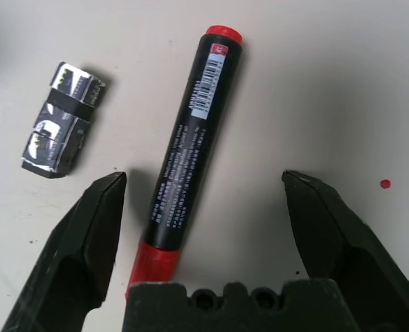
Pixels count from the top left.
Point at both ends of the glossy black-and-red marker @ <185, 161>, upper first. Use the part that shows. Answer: <225, 26> and <146, 293>
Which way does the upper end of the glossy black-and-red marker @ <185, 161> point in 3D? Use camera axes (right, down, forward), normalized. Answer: [0.28, -0.96, -0.03]
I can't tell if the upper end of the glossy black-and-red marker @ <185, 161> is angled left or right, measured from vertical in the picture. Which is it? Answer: right
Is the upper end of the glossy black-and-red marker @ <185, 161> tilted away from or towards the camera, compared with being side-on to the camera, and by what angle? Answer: towards the camera by 3°
